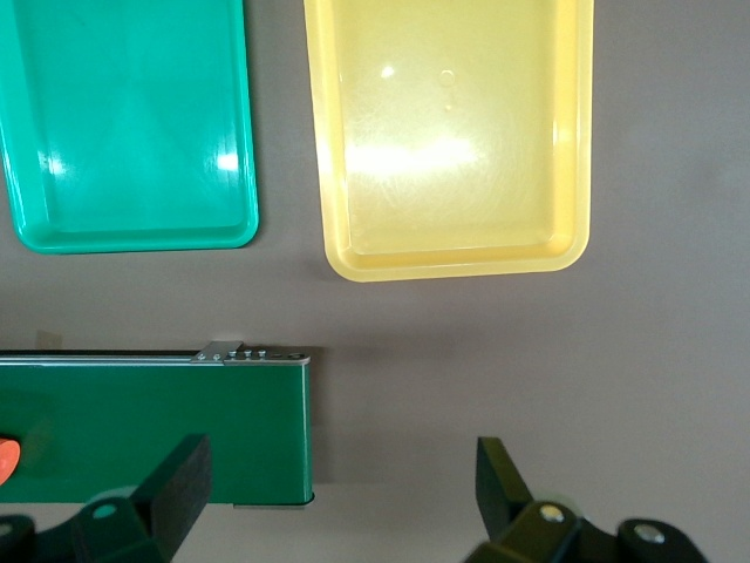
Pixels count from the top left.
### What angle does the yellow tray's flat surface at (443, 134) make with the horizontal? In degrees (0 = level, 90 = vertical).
0°.

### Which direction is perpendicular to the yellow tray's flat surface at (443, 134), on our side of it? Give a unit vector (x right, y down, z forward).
[-0.02, 0.18, -0.98]

